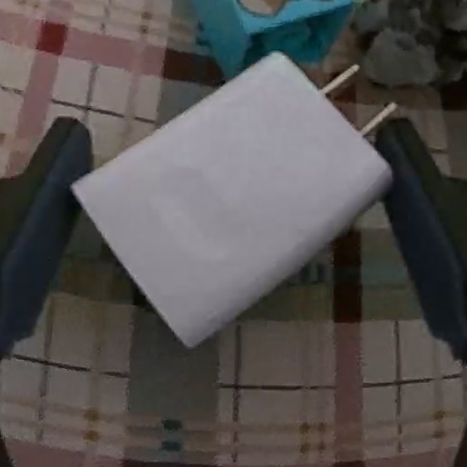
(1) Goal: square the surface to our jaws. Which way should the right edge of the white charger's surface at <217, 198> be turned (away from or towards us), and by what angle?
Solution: Turn it away from us by 1°.
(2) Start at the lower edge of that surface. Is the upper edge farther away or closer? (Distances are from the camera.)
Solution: Farther away.
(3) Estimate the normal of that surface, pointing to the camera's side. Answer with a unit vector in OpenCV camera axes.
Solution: [0.00, -0.16, -0.99]
